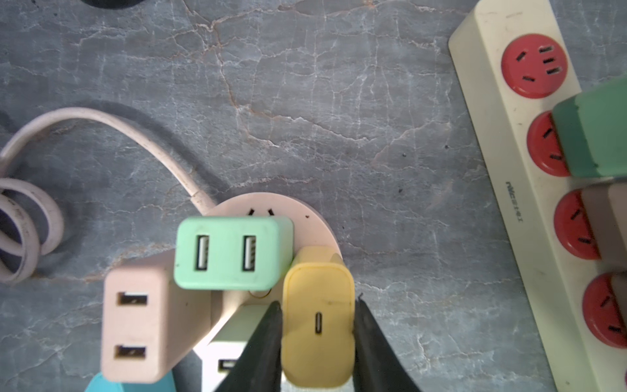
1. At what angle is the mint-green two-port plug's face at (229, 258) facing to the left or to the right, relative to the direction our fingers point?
right by 1 deg
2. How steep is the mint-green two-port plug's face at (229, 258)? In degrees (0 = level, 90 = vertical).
4 deg
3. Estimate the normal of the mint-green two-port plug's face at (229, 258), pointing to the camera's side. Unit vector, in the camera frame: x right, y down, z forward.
(0.00, -0.12, -0.99)
